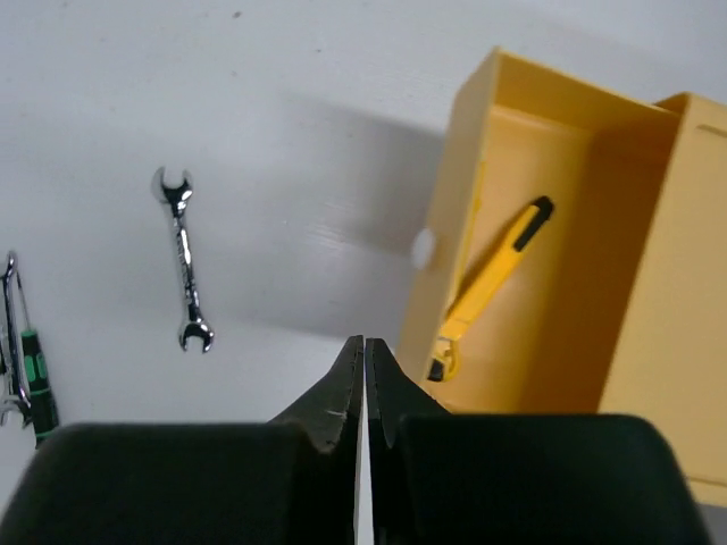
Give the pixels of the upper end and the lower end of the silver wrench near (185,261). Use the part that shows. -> (172,166) and (198,353)
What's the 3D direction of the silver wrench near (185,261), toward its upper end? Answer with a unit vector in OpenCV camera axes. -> x=-0.10, y=-0.99, z=-0.10
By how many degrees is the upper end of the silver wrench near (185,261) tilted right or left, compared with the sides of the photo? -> Left by 8°
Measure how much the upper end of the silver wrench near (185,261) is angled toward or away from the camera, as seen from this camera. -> Toward by 2°
